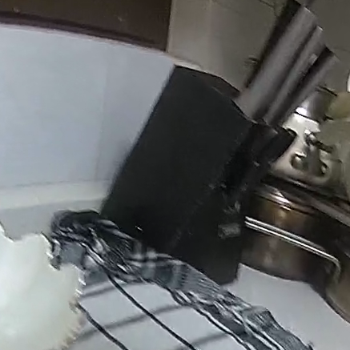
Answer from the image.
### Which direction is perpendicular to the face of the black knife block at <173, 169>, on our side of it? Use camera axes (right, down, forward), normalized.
x=-0.60, y=0.04, z=-0.80

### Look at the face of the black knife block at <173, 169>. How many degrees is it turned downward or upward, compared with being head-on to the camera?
Downward by 3 degrees

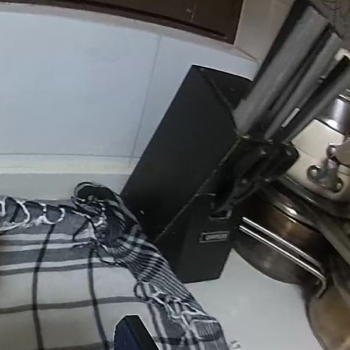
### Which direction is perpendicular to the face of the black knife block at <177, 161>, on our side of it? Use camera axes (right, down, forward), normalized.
x=-0.83, y=-0.01, z=-0.56

